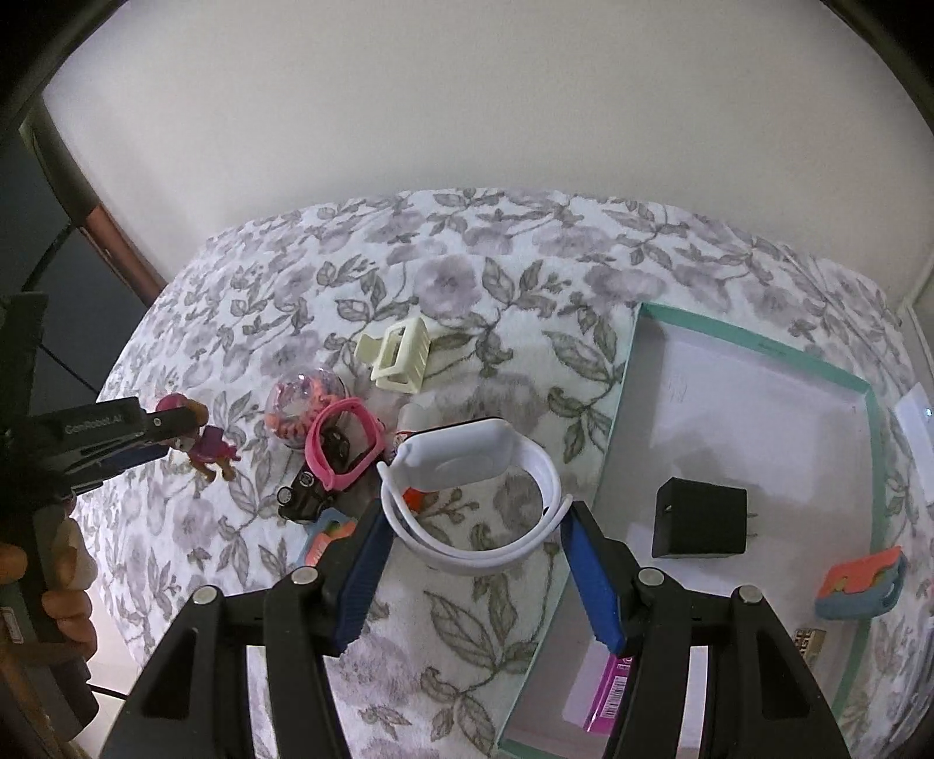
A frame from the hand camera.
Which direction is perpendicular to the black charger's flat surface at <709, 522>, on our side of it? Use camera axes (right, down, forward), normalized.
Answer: x=-0.13, y=-0.52, z=-0.85
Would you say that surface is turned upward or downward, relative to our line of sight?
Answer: up
